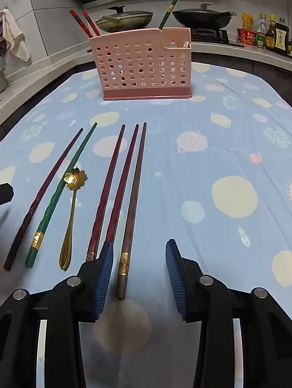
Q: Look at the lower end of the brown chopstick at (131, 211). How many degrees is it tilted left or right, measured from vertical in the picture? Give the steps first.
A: Ends: lower (119, 300); upper (145, 123)
Result: left by 8 degrees
